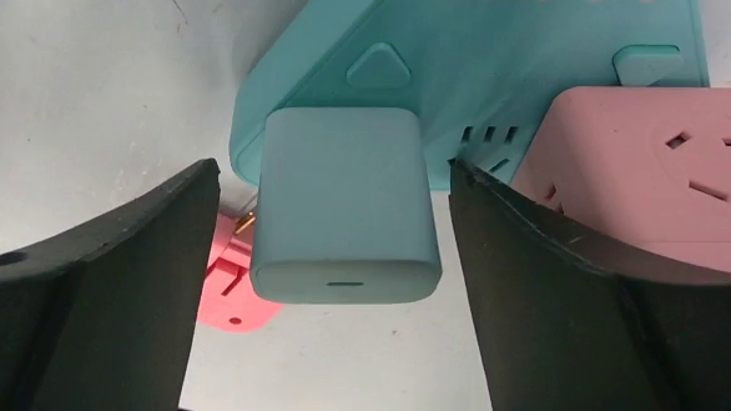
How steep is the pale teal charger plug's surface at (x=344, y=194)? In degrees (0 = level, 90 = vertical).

73 deg

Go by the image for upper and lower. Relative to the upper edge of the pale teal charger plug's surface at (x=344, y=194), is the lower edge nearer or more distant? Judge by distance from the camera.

nearer

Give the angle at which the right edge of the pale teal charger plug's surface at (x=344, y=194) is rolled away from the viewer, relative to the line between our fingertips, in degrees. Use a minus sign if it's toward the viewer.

-1

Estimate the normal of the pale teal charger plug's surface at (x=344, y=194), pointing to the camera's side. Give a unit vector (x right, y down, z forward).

[0.03, -0.46, -0.89]

